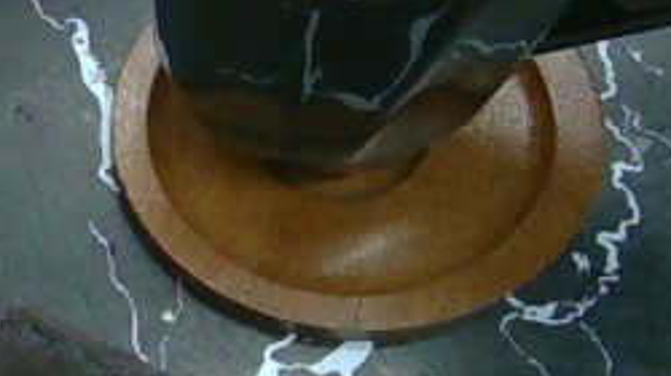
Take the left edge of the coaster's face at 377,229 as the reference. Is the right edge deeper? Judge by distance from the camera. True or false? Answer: true
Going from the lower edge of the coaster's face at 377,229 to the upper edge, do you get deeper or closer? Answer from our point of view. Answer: deeper
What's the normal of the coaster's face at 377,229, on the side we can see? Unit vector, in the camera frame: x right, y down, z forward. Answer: [0.12, -0.33, -0.93]
